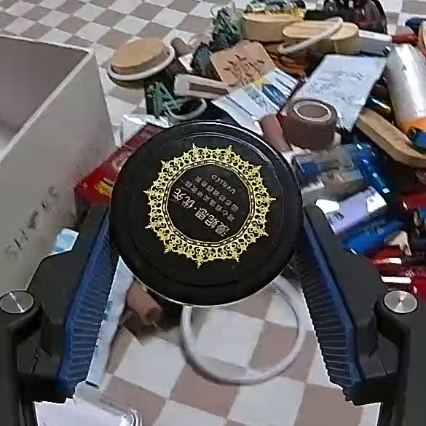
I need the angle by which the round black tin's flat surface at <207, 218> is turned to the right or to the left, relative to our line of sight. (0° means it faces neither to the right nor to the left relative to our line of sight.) left by 1°
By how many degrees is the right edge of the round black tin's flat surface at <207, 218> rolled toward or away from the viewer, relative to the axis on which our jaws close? toward by 1°
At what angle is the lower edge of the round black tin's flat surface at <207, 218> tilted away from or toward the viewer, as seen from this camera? toward by 15°
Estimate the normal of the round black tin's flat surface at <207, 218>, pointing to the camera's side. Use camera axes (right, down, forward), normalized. [0.00, -0.27, -0.96]
